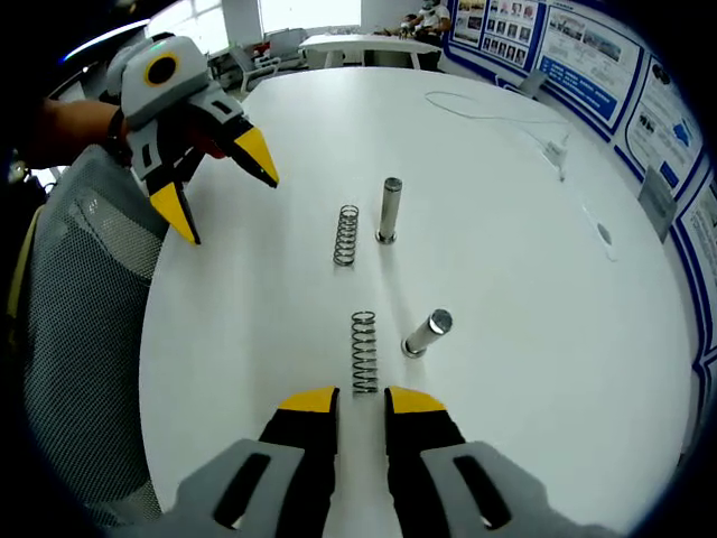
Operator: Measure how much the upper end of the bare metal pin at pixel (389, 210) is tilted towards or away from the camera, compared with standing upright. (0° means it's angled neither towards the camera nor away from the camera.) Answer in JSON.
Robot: {"direction": "towards", "degrees": 1}
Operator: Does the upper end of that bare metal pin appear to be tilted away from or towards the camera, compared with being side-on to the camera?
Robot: towards
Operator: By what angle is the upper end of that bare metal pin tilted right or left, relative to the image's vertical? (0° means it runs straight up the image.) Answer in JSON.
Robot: {"direction": "right", "degrees": 8}
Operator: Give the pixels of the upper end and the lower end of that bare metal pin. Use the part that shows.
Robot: (394, 177) and (384, 244)
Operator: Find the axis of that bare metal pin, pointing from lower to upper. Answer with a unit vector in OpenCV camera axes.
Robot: (-0.01, -0.48, -0.88)
